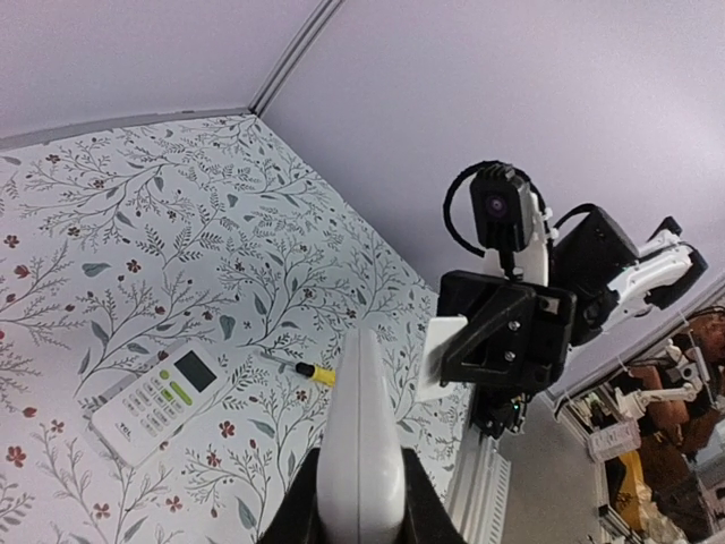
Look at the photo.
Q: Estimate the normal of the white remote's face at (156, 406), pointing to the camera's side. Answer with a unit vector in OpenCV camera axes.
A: x=0.62, y=-0.60, z=-0.51
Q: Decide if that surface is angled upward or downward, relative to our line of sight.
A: up
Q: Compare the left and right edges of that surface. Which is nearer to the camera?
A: left
